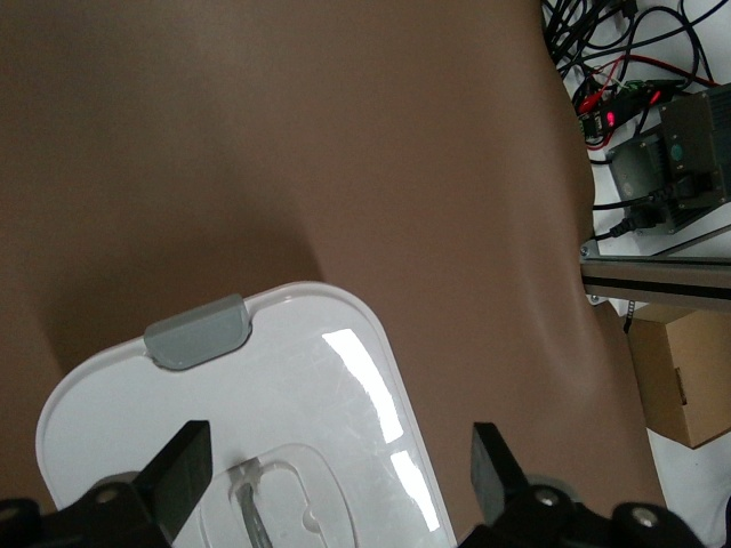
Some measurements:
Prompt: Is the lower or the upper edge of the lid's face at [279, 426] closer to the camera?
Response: the upper edge

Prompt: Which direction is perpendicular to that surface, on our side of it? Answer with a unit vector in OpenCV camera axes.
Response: (0.28, 0.08, -0.96)

